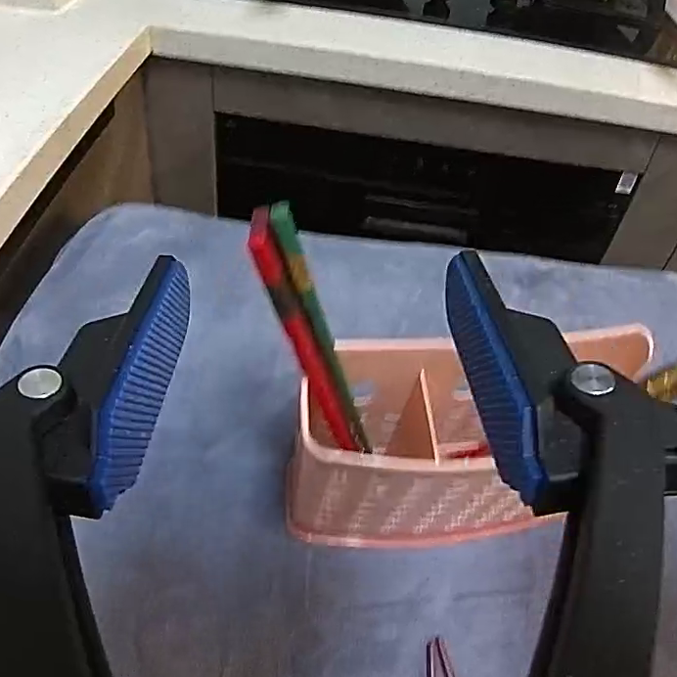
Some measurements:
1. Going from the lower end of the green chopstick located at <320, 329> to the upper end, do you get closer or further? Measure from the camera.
Closer
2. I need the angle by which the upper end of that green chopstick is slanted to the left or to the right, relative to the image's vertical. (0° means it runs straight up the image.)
20 degrees left
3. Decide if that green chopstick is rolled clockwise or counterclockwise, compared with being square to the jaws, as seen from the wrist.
CCW
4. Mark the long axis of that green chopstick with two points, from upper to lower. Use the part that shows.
<274, 203> and <367, 452>
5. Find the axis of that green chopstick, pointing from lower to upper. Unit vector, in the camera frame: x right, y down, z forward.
[-0.24, -0.69, -0.69]
